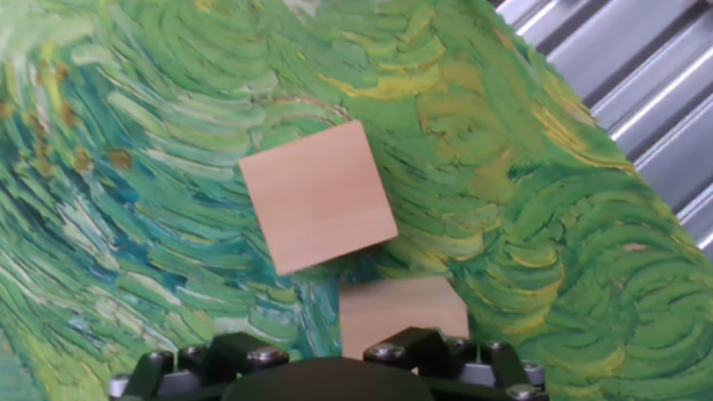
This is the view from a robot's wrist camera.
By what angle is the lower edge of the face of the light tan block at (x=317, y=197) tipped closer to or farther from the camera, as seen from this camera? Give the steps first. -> Normal (right, down, forward): x=0.04, y=0.06, z=-1.00
Result: 3° farther
